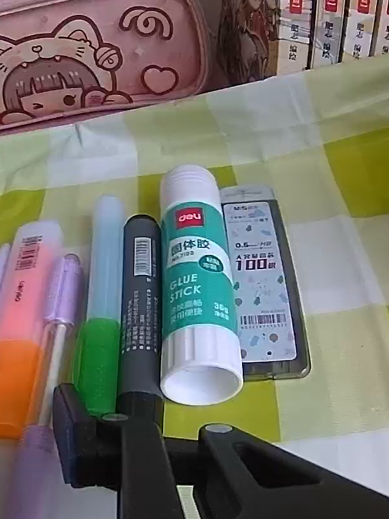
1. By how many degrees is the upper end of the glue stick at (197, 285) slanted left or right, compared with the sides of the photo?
3 degrees left
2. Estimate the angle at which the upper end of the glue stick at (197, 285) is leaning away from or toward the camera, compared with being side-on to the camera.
43 degrees away from the camera
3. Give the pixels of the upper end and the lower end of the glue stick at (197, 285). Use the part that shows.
(186, 165) and (199, 406)
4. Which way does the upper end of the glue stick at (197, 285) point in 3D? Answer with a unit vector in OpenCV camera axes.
x=-0.04, y=-0.73, z=0.68
